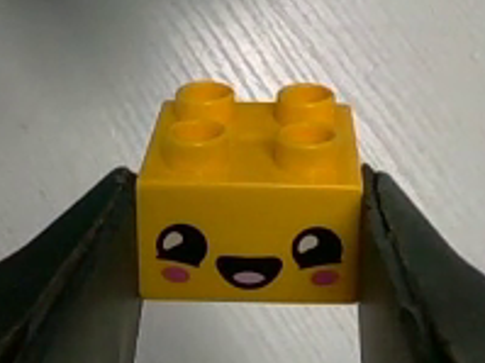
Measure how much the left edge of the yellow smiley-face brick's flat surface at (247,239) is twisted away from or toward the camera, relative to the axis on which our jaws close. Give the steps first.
Normal (right, down, forward): x=-0.04, y=0.45, z=-0.89
Line between the fingertips: x=1.00, y=0.01, z=-0.05
Result: Toward the camera by 1°
